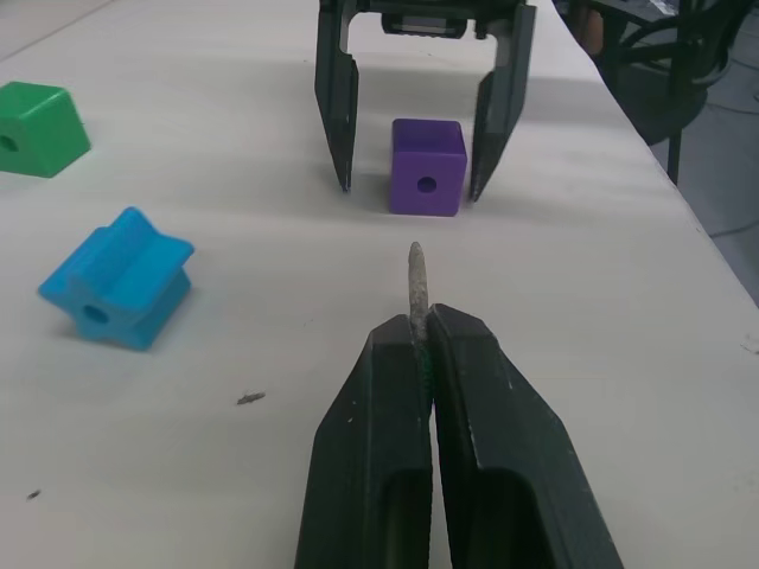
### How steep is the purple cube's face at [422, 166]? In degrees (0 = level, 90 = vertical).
84°.

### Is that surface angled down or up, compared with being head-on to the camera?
Down.

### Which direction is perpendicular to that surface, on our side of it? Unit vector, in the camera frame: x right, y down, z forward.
(-0.04, 0.62, -0.78)

